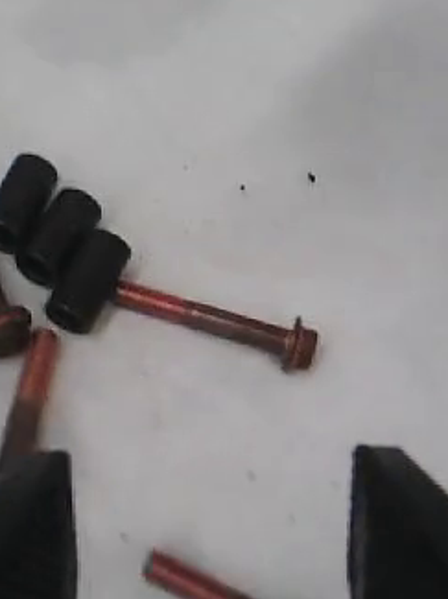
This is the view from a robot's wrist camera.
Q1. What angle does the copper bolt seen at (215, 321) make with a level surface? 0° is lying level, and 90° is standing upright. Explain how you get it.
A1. Ends: right (315, 352); left (115, 291)
Axis, left to right (right, down, forward): (0.96, 0.29, -0.02)
Up: (0.16, -0.50, -0.85)
Result: 1 deg

